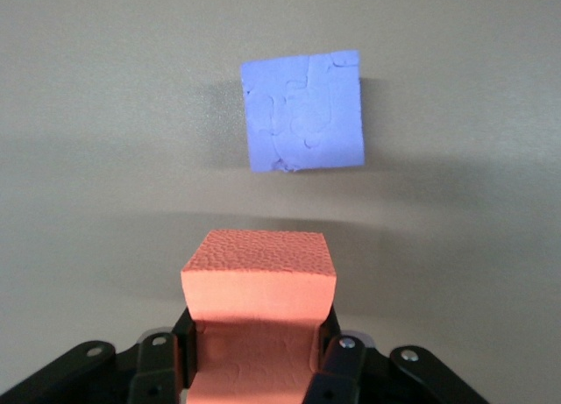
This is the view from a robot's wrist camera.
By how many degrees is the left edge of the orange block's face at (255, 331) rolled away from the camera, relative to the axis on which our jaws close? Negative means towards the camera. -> 0
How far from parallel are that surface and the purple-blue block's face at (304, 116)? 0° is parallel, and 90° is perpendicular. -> 3 degrees
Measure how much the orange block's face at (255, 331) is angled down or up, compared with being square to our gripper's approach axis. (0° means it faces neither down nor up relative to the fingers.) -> 5 degrees down
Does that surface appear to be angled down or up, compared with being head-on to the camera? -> down
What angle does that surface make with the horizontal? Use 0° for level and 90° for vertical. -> 4 degrees
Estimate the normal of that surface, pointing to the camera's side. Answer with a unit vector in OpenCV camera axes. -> [-0.01, 0.19, -0.98]
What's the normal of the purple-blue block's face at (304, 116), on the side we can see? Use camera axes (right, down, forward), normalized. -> [-0.05, 0.17, -0.98]
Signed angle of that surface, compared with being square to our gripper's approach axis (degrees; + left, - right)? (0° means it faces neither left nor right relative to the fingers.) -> 3
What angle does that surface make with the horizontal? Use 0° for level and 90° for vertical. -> 2 degrees
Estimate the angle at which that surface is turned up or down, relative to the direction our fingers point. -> 4 degrees down
